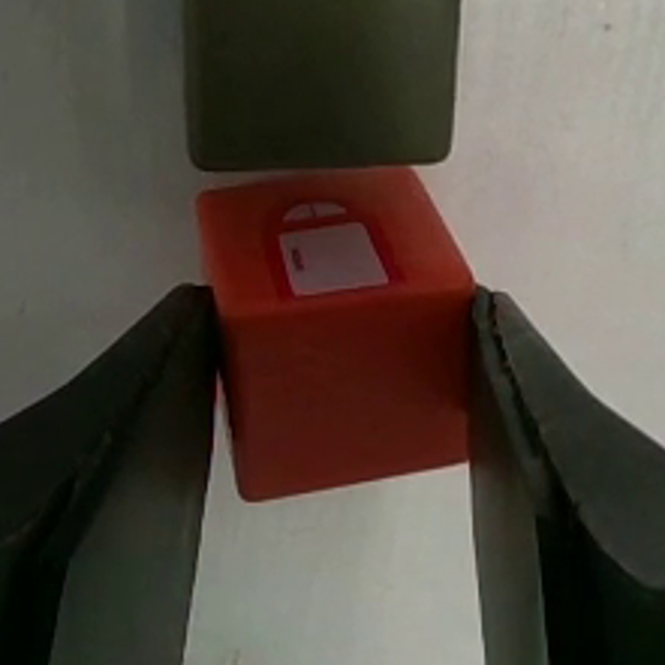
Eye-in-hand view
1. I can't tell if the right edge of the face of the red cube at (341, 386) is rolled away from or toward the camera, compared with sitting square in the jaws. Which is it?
Away
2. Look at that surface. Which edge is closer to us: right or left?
Left
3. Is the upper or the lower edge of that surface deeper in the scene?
Lower
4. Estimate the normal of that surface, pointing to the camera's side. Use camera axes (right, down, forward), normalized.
x=0.22, y=0.55, z=-0.80
